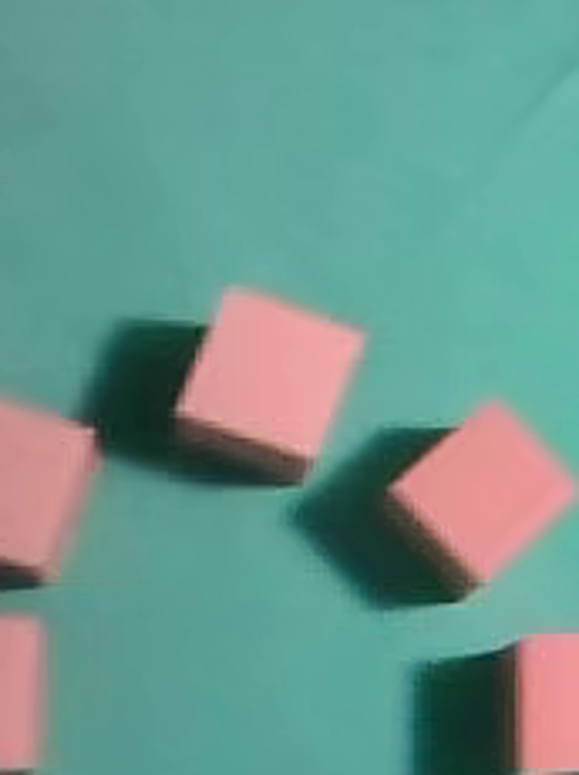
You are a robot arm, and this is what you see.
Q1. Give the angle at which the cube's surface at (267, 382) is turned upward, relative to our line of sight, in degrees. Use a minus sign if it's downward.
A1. 15

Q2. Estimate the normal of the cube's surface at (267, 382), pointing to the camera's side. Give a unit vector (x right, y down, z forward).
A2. x=0.03, y=-0.25, z=-0.97

